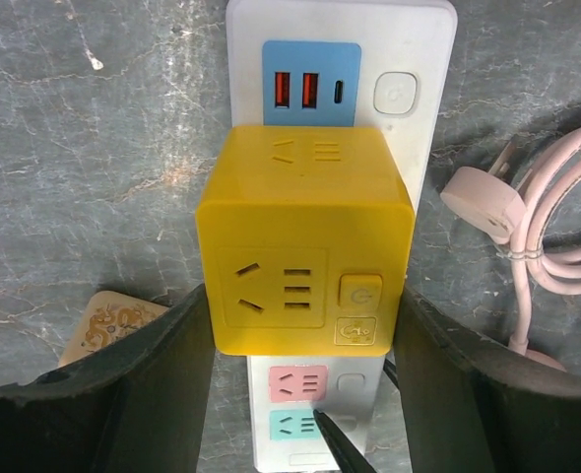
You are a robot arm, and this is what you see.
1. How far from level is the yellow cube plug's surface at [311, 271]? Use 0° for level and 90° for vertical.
5 degrees
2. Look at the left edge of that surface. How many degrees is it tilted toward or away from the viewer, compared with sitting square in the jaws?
0 degrees
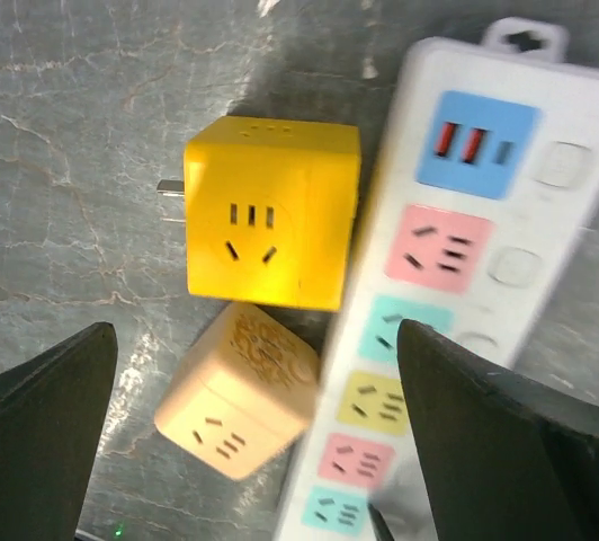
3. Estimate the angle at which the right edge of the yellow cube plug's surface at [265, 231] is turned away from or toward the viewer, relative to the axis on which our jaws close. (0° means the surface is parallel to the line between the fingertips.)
7 degrees toward
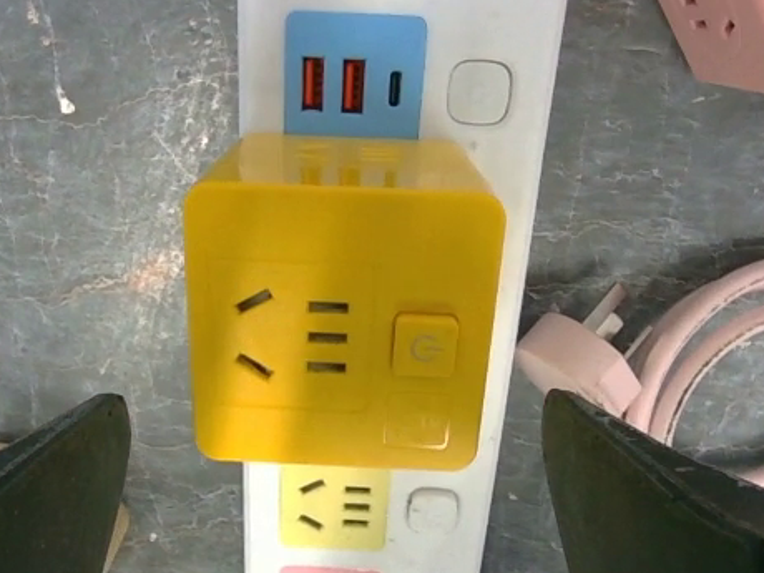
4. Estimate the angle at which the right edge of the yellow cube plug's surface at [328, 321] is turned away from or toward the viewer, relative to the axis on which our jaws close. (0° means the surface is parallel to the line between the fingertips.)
2 degrees toward
